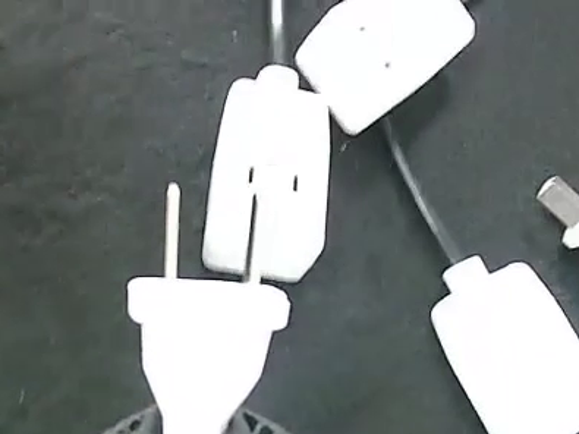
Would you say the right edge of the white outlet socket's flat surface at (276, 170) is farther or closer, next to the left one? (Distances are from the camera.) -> farther
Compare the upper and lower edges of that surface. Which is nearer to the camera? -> lower
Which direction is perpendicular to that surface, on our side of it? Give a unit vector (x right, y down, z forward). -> (0.25, -0.42, -0.87)
